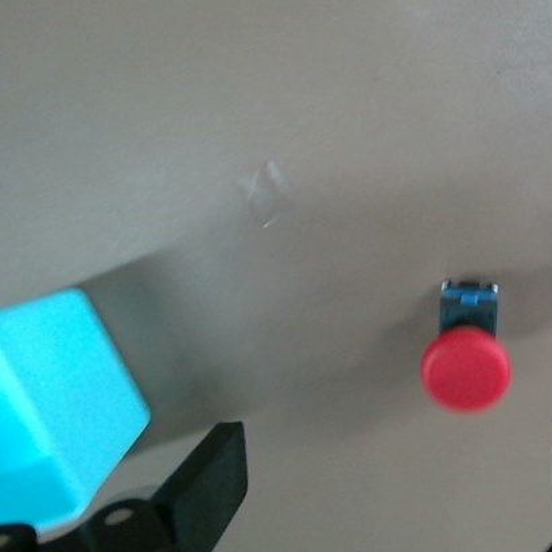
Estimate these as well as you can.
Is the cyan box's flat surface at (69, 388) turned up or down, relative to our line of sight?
Up.
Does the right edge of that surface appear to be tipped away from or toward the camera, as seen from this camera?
Away.
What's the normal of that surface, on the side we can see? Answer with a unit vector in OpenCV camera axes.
[0.87, -0.36, -0.34]
